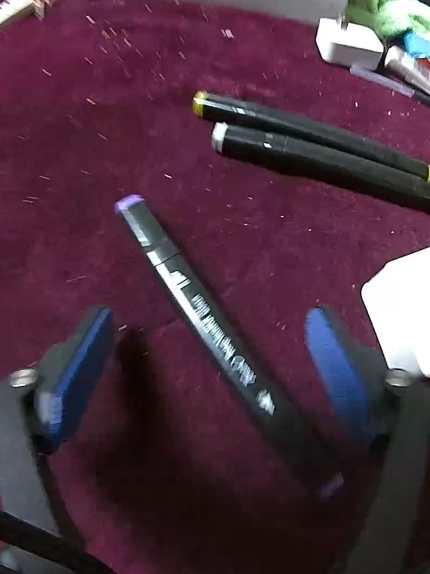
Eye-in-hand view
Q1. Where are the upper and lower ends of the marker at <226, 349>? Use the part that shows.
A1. <125, 196> and <334, 491>

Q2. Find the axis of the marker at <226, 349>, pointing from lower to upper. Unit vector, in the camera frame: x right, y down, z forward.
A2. x=-0.56, y=-0.79, z=0.26

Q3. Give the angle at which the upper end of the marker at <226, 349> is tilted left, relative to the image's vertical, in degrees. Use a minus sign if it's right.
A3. 35

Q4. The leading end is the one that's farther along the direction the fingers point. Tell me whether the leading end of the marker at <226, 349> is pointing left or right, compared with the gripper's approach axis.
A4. Left.

